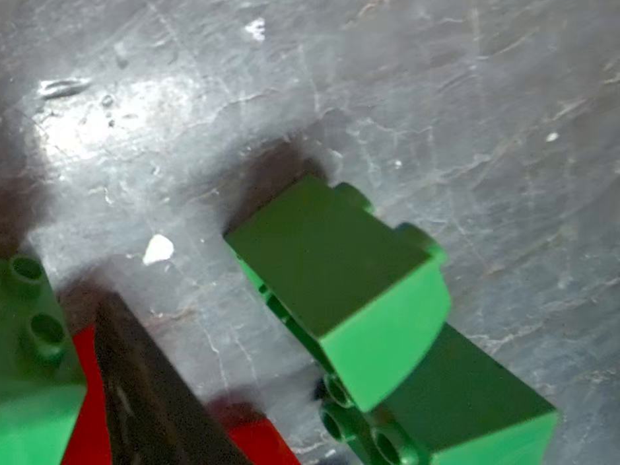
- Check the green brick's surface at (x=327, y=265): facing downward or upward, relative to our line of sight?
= up
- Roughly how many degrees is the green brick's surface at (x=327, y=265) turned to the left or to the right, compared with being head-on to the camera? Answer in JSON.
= {"direction": "left", "degrees": 13}
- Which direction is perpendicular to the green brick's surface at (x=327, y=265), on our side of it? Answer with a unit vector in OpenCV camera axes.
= (-0.21, -0.53, -0.82)
